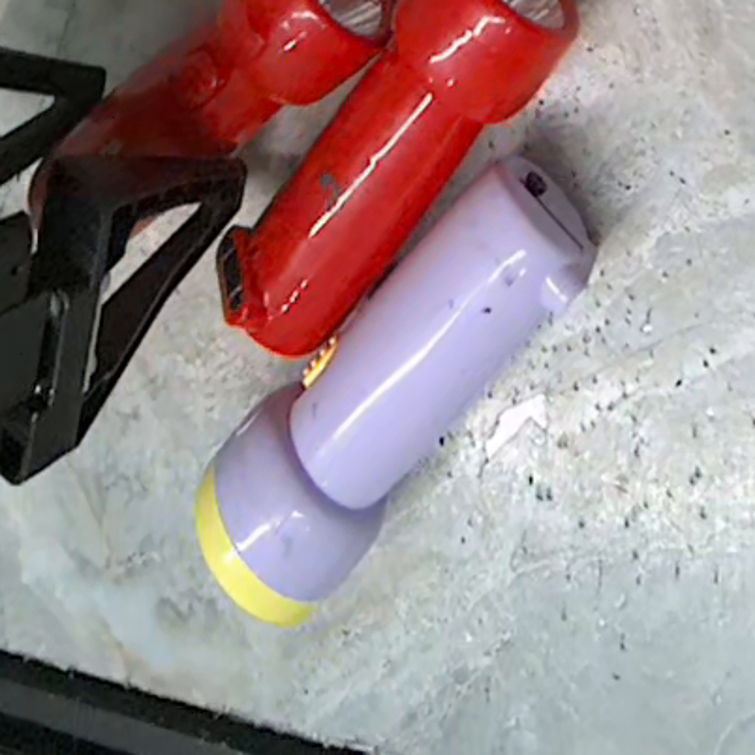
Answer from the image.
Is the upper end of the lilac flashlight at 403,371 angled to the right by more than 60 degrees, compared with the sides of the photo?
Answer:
no
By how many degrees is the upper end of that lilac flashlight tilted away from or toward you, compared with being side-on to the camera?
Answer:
28 degrees toward
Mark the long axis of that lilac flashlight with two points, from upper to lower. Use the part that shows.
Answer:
559,185 and 223,587
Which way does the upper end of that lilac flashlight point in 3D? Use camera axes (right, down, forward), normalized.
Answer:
(0.63, -0.62, -0.48)
